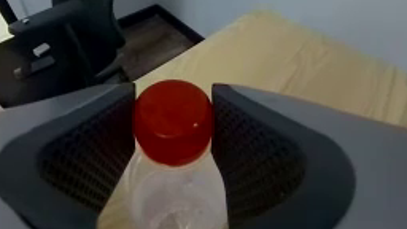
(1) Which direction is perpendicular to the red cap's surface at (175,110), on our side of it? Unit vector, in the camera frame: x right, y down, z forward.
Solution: [0.02, -0.39, -0.92]
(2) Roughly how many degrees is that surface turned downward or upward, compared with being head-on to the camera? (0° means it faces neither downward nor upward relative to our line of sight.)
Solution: 24° upward.
